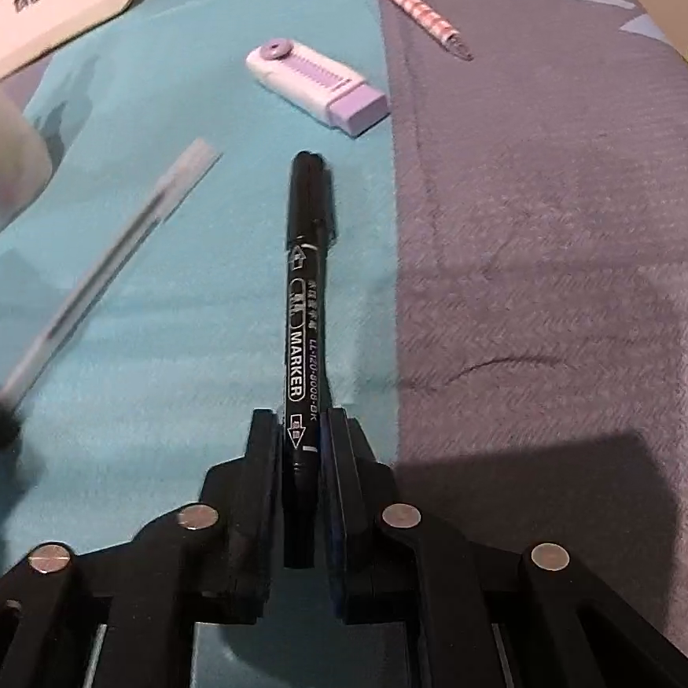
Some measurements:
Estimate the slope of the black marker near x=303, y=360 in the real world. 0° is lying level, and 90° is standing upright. 1°.
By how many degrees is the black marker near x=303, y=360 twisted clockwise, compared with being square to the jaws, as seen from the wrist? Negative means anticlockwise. 2
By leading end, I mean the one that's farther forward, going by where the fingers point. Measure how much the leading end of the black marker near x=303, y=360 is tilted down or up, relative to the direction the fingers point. 47° up.
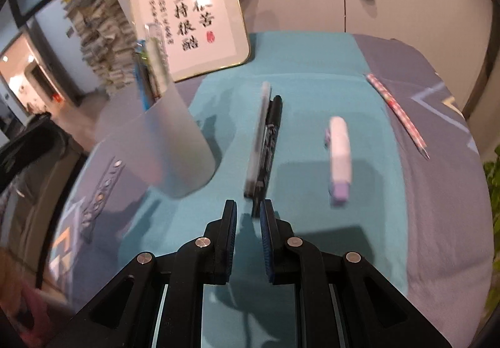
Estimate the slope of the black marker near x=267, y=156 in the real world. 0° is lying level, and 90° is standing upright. 1°.
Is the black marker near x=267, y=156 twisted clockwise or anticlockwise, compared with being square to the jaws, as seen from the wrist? Clockwise.
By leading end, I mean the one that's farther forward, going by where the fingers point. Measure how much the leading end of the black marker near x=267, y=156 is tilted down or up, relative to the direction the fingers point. 45° up.
